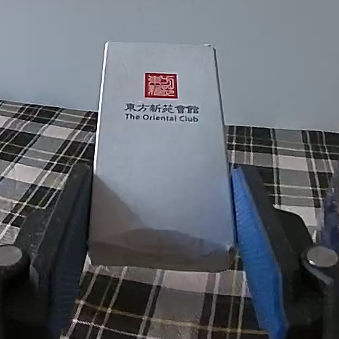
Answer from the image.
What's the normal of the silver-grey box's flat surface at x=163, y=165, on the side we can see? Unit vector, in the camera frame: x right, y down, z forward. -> (0.03, -0.50, -0.87)
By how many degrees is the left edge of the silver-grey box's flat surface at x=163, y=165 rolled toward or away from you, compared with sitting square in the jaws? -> 0°
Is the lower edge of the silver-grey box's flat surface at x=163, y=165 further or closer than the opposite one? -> Closer
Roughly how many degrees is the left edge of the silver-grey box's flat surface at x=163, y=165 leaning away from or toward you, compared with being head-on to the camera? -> 1° toward me
